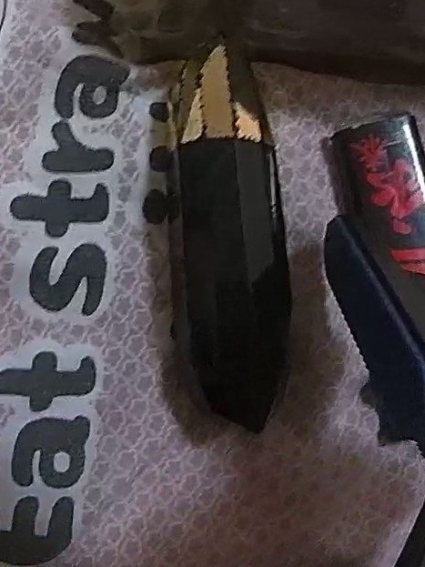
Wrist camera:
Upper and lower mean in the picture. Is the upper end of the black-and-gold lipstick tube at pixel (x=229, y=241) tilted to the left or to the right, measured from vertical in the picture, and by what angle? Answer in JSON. {"direction": "left", "degrees": 5}
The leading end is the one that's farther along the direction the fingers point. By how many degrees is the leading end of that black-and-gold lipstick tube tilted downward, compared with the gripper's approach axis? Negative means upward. -47
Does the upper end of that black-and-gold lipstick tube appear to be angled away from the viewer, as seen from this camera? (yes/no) yes
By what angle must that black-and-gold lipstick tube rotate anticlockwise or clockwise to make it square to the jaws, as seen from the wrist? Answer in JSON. {"turn": "clockwise", "degrees": 4}
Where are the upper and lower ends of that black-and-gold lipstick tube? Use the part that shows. (x=208, y=47) and (x=244, y=434)
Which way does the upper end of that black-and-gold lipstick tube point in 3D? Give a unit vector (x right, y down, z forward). [-0.08, -0.99, 0.08]
